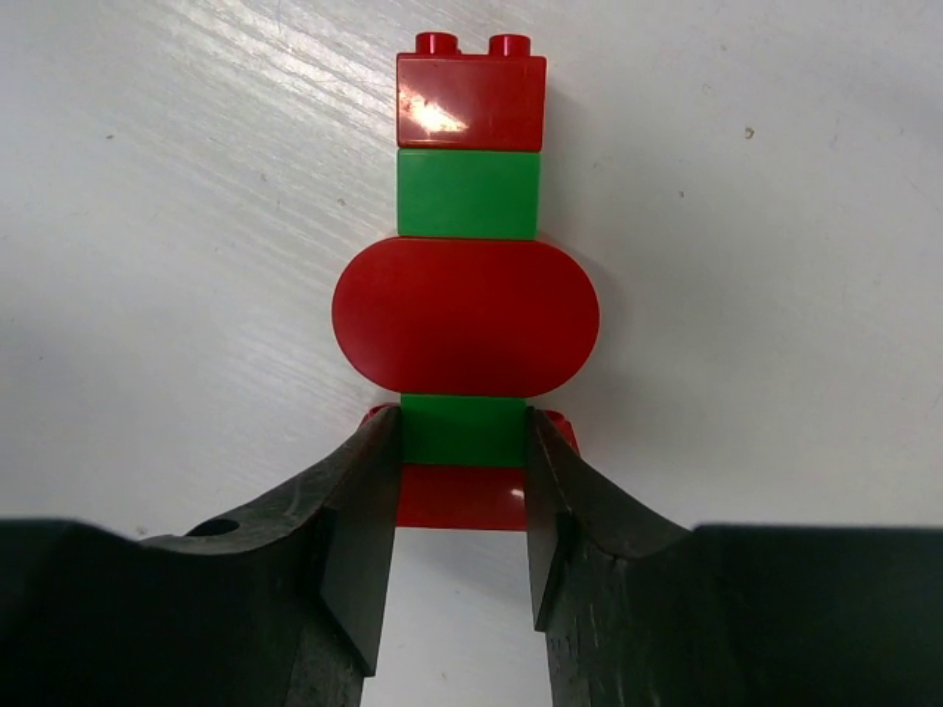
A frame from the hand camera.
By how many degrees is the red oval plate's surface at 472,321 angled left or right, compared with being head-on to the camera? 3° left
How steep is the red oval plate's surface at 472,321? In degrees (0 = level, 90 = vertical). 1°
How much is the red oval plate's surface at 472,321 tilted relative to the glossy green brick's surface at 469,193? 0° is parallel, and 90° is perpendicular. 1°
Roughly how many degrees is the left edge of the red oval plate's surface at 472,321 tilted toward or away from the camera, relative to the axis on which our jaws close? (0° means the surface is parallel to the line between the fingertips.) 1° away from the camera
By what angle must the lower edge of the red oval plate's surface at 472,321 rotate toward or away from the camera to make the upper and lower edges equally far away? Turn it 14° toward the camera
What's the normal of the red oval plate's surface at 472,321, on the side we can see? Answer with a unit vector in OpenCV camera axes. x=-0.05, y=0.30, z=-0.95
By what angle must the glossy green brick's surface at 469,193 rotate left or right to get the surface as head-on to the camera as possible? Turn it 2° right
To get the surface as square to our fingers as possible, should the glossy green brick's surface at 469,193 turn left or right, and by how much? Turn it 1° right
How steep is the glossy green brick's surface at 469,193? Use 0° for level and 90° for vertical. 1°
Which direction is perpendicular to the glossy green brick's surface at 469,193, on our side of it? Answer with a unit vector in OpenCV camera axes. x=-0.04, y=0.30, z=-0.95
